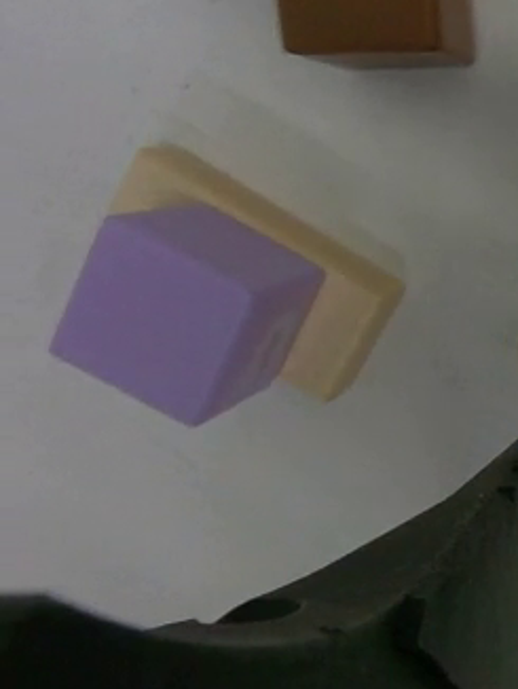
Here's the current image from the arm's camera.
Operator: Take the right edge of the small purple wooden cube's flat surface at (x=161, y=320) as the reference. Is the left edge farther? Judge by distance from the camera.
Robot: yes
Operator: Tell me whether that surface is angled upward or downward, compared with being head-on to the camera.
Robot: down
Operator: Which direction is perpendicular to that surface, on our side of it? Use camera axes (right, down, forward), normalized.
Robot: x=-0.43, y=0.22, z=-0.88
